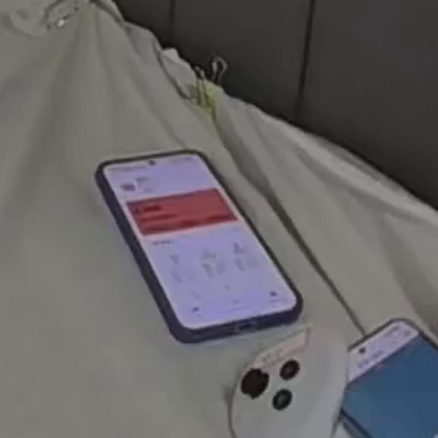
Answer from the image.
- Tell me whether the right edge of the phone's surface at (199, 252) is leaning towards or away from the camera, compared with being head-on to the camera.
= away from the camera
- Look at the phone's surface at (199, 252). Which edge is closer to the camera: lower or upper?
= the lower edge
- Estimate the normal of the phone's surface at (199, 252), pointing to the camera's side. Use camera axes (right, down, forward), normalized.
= x=0.15, y=-0.79, z=-0.60
